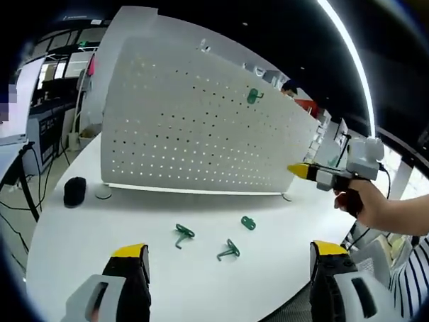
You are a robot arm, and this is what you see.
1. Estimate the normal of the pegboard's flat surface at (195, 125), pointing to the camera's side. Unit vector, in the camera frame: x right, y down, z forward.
[0.35, 0.43, -0.83]
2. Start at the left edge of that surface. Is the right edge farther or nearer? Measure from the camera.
Farther.
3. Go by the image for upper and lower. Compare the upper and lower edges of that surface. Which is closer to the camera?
Upper.
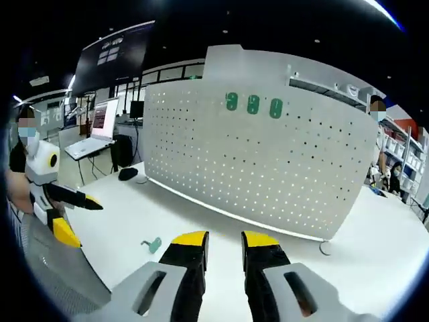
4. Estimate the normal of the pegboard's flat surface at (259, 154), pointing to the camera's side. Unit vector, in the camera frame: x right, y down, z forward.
[-0.46, 0.26, -0.85]
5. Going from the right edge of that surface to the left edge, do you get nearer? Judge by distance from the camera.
No.
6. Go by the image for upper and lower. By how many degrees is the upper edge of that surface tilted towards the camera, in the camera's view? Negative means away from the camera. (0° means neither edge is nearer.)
13
